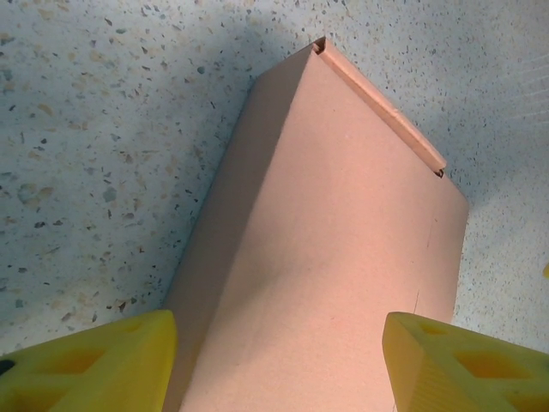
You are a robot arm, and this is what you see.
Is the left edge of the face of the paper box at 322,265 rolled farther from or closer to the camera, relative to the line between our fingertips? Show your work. Normal (right, down, forward): x=0.59, y=-0.02, z=-0.80
Line between the fingertips: x=1.00, y=0.00, z=-0.02
Result: Closer to the camera
